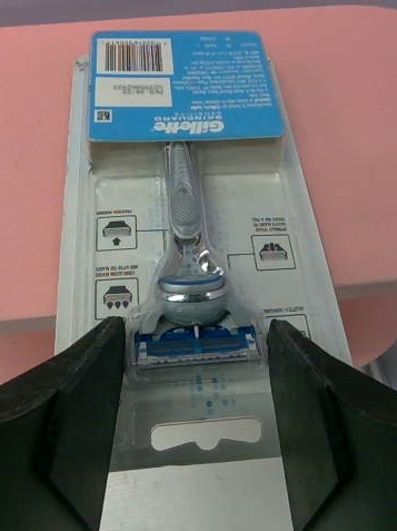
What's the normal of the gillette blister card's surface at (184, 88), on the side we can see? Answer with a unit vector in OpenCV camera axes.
x=0.04, y=-0.46, z=-0.88
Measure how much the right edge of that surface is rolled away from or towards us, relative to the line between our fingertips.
2 degrees away from us
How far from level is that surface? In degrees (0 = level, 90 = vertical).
2 degrees
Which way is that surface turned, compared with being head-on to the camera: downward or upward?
Upward
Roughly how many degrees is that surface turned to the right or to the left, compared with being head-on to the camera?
2 degrees to the right
